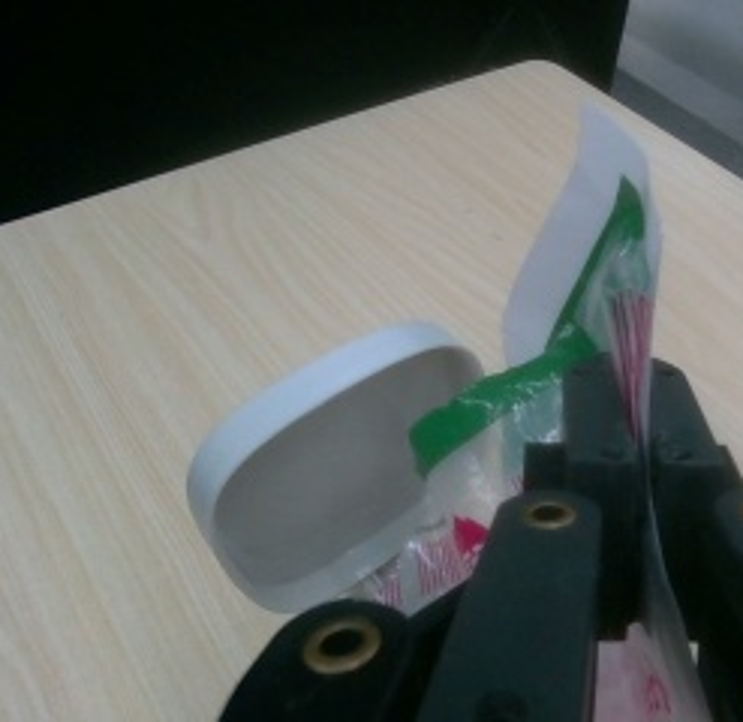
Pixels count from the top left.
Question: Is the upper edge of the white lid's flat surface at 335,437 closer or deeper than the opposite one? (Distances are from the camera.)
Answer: closer

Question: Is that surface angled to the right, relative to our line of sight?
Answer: yes

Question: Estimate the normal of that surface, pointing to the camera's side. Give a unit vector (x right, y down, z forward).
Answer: (0.60, 0.60, -0.53)

